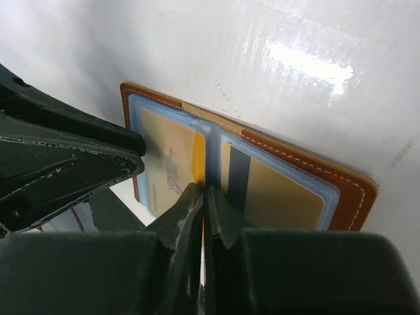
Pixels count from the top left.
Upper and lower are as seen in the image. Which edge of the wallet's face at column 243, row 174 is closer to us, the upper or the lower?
the upper edge

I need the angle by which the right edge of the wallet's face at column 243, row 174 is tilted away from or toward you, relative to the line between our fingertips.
40° toward me

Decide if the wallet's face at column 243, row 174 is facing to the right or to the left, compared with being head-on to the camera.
to the left

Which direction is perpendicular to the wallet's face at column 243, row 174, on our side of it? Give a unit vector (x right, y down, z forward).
[-0.64, 0.39, -0.67]

